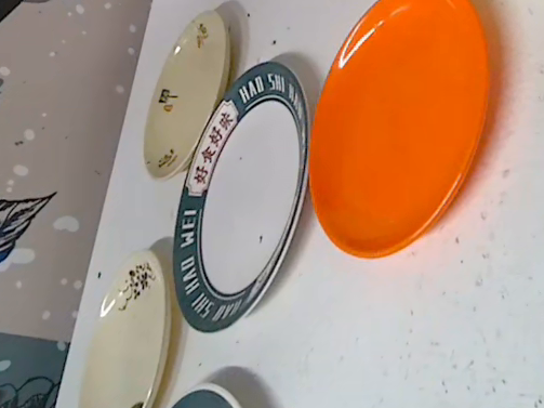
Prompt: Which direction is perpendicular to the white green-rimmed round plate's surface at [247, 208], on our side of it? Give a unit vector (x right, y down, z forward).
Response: [-0.80, -0.25, -0.54]

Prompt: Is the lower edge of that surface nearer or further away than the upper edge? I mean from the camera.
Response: Nearer

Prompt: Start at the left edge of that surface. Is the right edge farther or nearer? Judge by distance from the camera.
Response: Nearer

